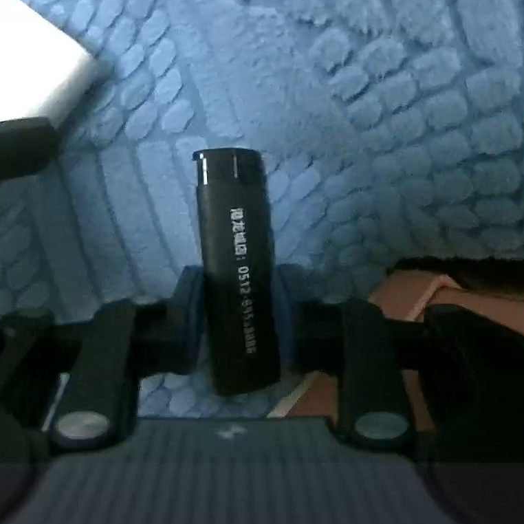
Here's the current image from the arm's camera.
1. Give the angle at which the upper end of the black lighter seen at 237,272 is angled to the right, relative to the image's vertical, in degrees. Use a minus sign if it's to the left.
-4
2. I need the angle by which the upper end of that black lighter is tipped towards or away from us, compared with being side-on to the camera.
Towards us by 10 deg.
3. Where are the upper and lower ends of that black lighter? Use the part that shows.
229,147 and 245,395
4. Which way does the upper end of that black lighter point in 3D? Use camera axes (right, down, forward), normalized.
[-0.06, -0.99, -0.14]
